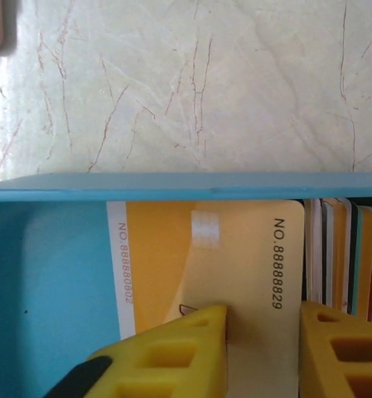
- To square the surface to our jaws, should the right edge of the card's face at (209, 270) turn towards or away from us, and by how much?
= turn it 13 degrees away from us
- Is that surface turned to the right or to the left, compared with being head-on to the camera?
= to the left
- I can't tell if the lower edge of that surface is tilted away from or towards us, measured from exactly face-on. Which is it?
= away from us
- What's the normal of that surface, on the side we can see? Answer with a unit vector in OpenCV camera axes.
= (-0.43, 0.20, -0.88)
